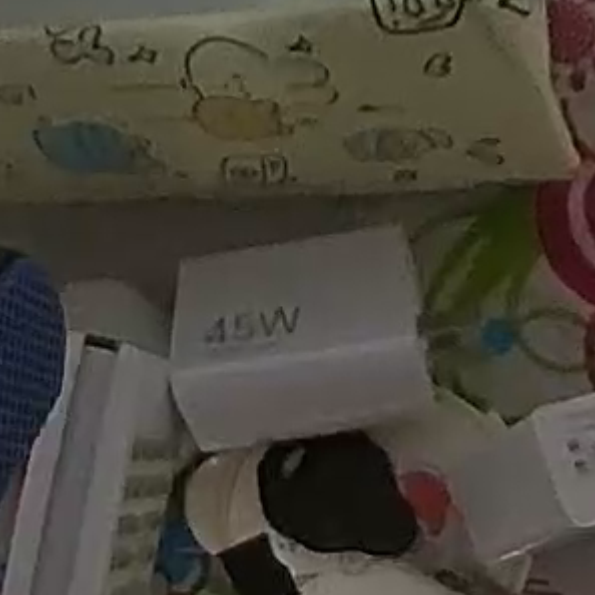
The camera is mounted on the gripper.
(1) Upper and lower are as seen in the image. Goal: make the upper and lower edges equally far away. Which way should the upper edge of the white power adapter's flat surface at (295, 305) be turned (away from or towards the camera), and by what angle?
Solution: turn it 42 degrees towards the camera
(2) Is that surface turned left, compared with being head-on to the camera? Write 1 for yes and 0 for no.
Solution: 1
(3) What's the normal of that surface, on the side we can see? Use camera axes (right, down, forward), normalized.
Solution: [-0.24, -0.65, -0.72]
